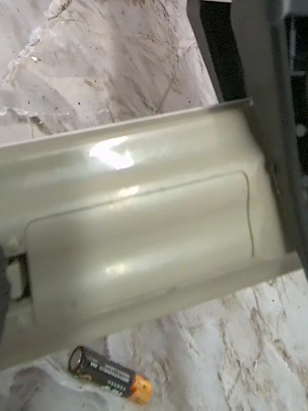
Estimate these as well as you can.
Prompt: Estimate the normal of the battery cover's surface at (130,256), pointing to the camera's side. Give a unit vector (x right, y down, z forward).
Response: x=0.27, y=0.31, z=-0.91

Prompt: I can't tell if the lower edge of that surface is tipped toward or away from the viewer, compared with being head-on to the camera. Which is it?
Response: Away

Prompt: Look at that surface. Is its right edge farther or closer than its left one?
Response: Farther

